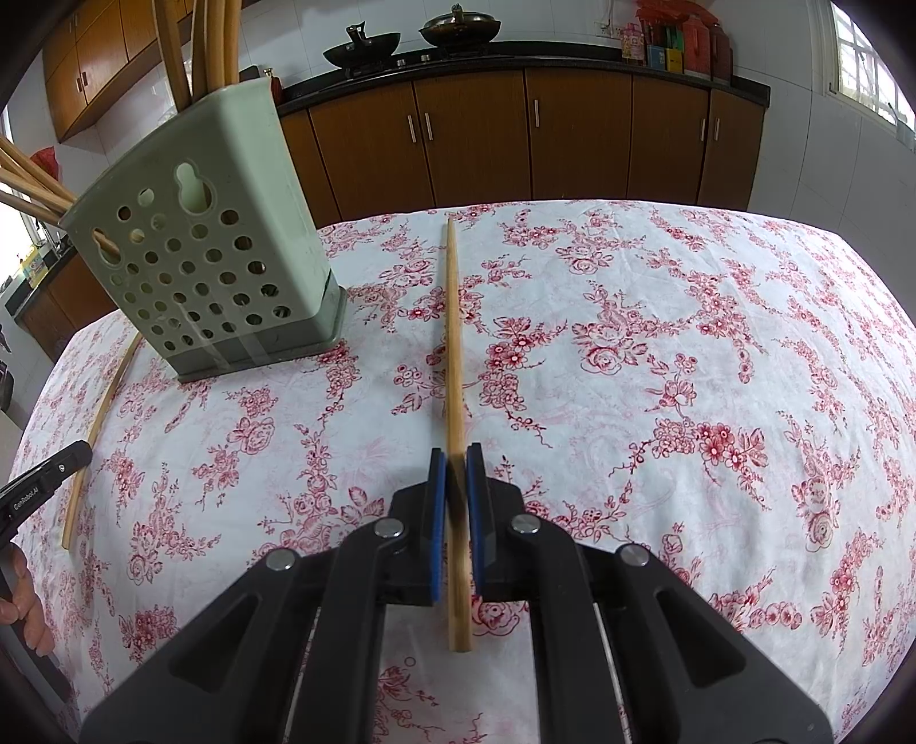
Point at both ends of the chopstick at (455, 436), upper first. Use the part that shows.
(450, 217) and (460, 651)

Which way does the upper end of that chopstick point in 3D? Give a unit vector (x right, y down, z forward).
[-0.02, -0.77, 0.64]

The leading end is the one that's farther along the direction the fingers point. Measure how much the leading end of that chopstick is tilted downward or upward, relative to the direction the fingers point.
35° up

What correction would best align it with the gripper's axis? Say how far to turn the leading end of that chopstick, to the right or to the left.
turn it 2° right

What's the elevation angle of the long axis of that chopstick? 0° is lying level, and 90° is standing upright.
0°

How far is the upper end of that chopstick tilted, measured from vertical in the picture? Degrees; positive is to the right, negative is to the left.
-1

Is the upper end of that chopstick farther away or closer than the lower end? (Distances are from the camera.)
farther away

